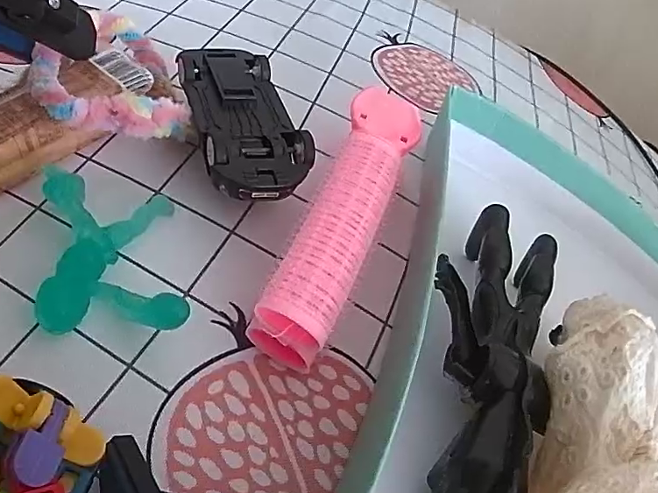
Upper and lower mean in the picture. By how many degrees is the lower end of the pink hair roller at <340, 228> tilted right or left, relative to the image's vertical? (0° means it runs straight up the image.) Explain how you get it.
Ends: lower <272, 357>; upper <394, 94>
Result: 25° left
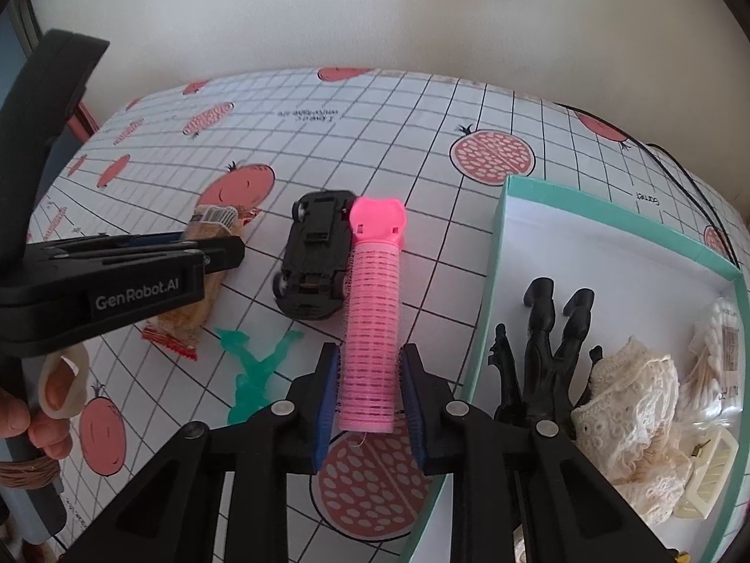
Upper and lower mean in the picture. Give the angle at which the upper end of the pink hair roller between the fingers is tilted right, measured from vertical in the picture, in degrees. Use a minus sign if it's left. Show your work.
Ends: upper <380, 197>; lower <363, 431>
Result: 4
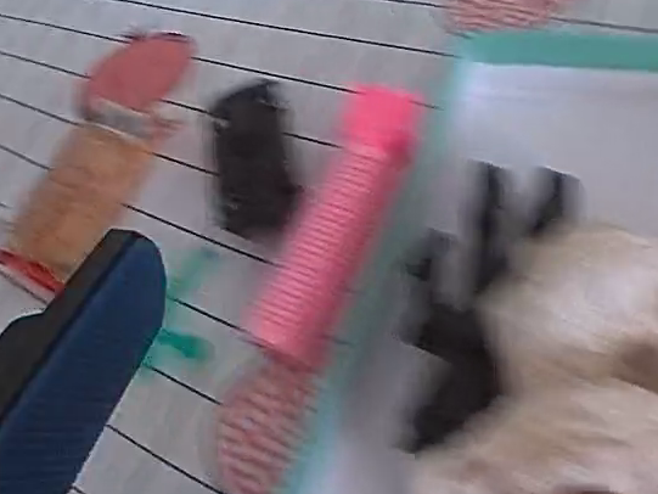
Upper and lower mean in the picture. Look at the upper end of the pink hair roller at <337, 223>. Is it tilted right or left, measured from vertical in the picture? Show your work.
Ends: upper <402, 90>; lower <273, 356>
Result: right
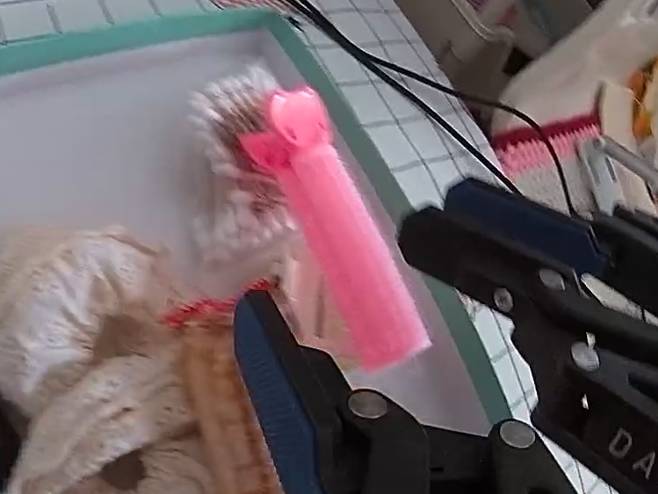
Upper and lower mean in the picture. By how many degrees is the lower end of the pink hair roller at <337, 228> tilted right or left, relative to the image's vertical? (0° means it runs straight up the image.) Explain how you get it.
Ends: lower <398, 363>; upper <266, 96>
Result: 26° right
